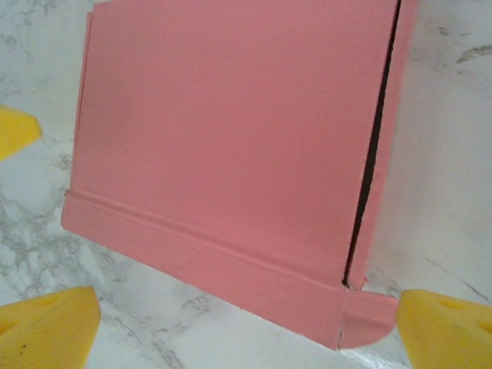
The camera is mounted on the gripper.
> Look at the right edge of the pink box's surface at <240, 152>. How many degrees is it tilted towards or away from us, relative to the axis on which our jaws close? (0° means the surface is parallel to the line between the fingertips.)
Towards us by 29 deg
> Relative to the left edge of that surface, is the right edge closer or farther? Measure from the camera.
Closer
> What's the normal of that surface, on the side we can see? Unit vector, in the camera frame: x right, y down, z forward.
[-0.49, -0.02, -0.87]
